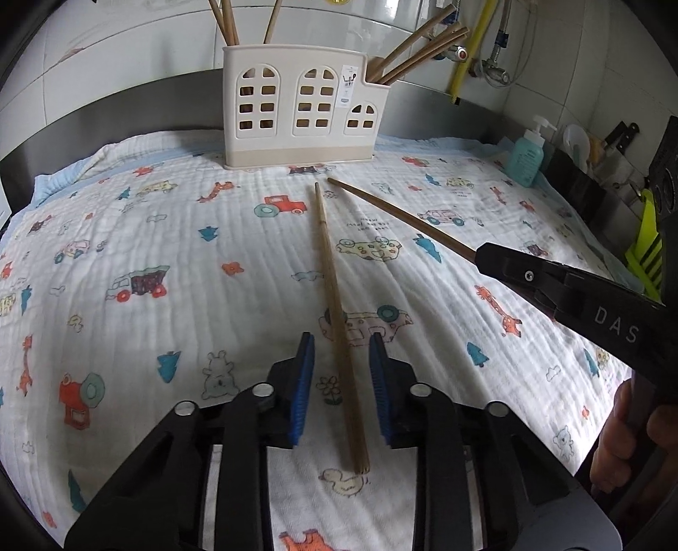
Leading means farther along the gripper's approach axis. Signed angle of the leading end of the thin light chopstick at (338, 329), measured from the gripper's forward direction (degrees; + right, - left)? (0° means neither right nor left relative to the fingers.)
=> -10
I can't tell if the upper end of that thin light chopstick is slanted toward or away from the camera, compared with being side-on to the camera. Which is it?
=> Away from the camera
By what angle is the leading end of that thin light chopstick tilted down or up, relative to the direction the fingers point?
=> 34 degrees up
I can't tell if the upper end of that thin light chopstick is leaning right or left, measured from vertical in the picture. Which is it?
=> Left
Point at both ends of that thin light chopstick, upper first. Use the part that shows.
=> (316, 182) and (363, 473)
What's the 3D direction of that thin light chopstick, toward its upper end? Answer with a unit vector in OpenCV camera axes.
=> x=-0.14, y=-0.75, z=0.64
